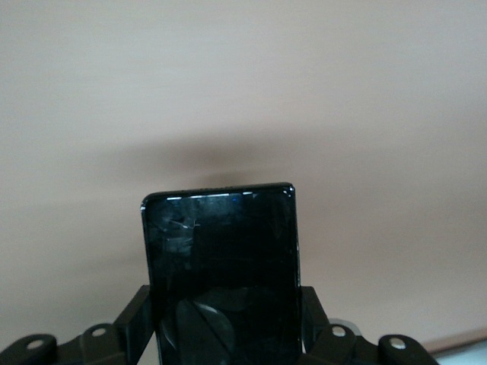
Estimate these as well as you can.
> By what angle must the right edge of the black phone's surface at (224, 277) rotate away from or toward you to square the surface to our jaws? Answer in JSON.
{"turn": "none", "degrees": 0}
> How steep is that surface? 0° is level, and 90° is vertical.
13 deg
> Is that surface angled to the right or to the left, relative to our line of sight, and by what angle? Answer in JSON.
{"direction": "left", "degrees": 4}
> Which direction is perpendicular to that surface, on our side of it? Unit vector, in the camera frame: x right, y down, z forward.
x=-0.01, y=0.07, z=-1.00
